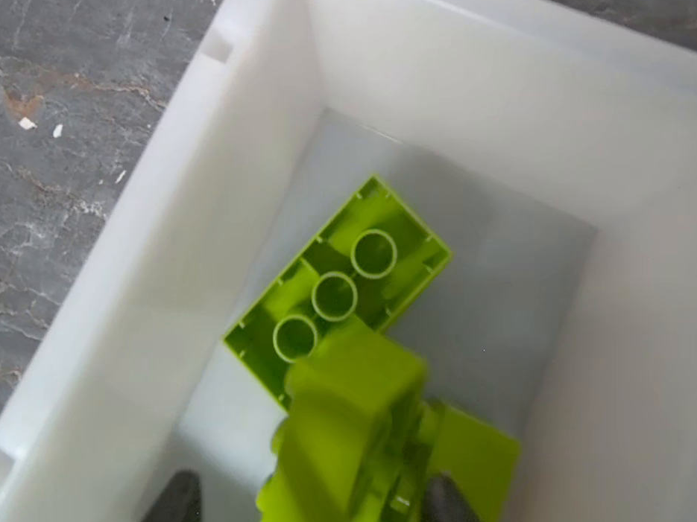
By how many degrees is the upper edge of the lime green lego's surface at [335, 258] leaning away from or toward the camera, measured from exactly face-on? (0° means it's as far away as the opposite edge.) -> away from the camera by 7°
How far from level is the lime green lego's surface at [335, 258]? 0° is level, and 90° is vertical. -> 1°
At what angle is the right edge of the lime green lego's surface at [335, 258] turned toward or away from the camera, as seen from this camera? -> toward the camera by 5°
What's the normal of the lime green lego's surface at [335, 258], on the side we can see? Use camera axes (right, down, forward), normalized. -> [-0.06, -0.12, -0.99]
